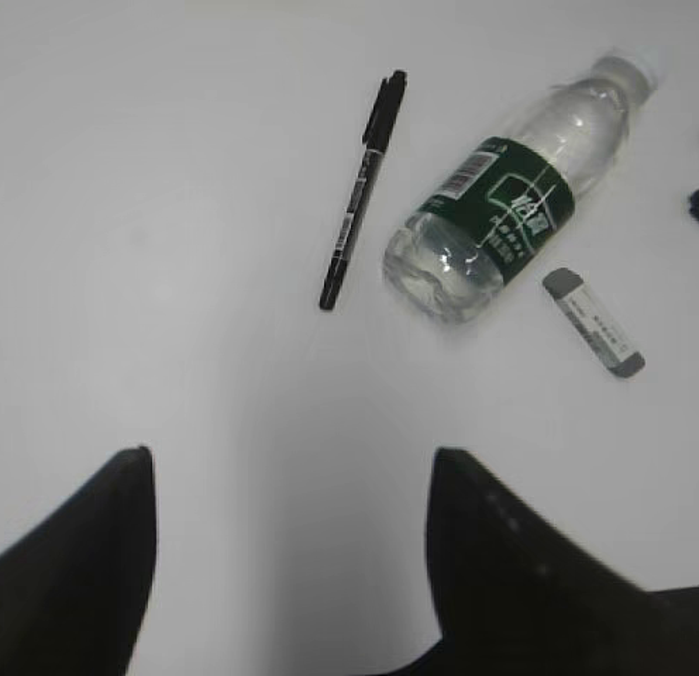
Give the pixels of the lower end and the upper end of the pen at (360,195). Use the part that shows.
(325,310) and (398,70)
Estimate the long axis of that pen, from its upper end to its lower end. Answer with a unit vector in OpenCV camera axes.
(-0.28, 0.95, -0.13)
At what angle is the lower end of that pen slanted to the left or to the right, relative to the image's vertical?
17° left.
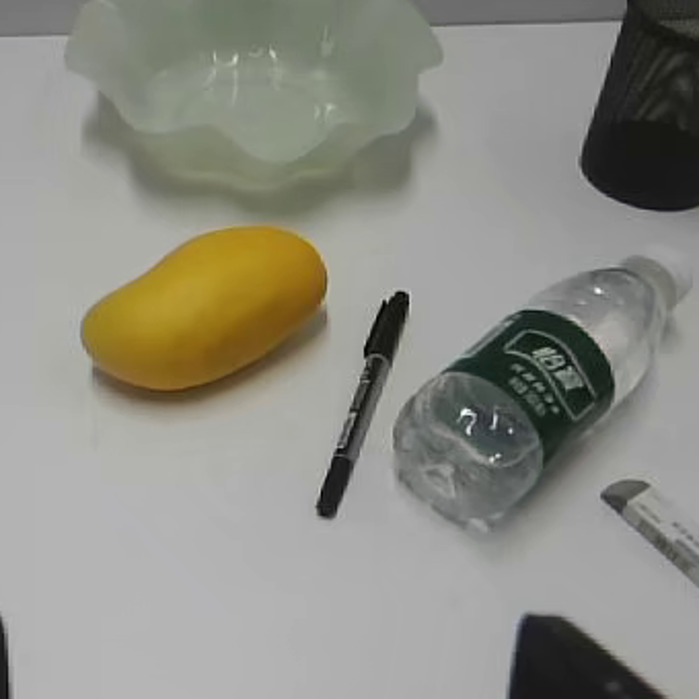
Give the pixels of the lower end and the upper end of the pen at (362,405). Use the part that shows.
(324,517) and (401,292)
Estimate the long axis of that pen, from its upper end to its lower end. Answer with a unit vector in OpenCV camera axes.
(-0.25, 0.68, -0.69)
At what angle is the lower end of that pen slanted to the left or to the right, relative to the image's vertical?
19° left.
